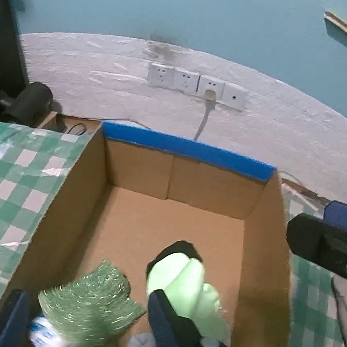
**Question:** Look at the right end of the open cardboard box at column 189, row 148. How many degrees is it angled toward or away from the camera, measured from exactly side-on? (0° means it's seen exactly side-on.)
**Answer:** 0 deg

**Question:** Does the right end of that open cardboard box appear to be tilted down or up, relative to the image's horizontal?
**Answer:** down

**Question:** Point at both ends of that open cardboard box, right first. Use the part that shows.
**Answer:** column 273, row 176 and column 102, row 129

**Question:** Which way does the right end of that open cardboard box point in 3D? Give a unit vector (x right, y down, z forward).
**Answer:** x=0.97, y=0.25, z=-0.04

